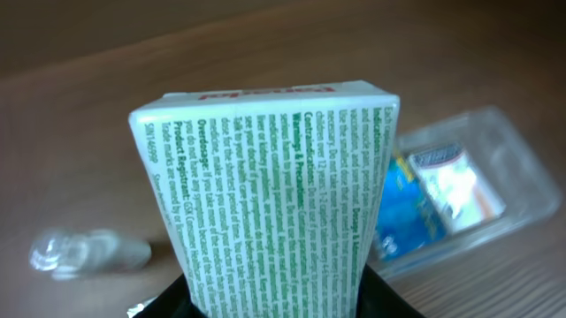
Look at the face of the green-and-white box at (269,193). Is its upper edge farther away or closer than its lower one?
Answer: Closer
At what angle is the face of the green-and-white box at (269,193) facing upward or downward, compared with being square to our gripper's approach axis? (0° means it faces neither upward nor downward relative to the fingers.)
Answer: Upward by 7°
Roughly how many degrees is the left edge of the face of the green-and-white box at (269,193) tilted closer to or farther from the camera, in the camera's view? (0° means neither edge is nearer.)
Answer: Closer to the camera by 2°
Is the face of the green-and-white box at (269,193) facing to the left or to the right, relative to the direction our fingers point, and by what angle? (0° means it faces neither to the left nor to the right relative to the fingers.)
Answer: To the right by 4°
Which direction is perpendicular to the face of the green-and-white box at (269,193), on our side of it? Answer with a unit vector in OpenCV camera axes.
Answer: (0.07, 0.33, -0.94)
